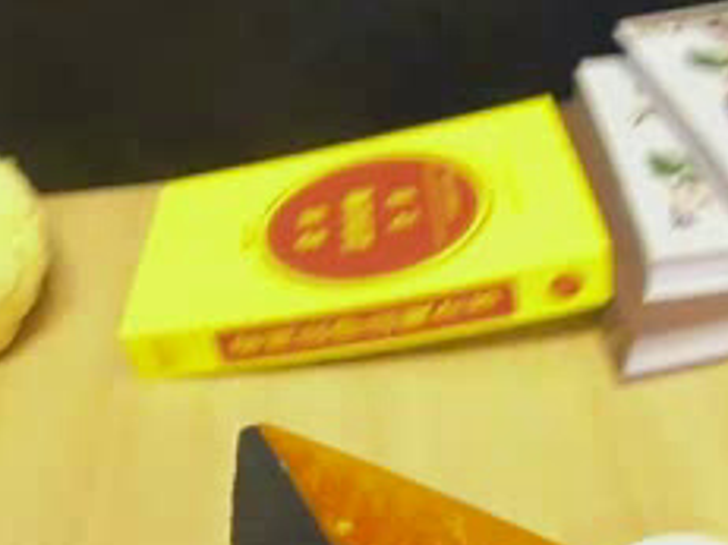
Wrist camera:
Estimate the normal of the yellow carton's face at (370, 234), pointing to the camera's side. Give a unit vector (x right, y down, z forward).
(-0.21, -0.74, -0.64)
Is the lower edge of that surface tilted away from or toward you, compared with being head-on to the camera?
toward
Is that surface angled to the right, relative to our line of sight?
no
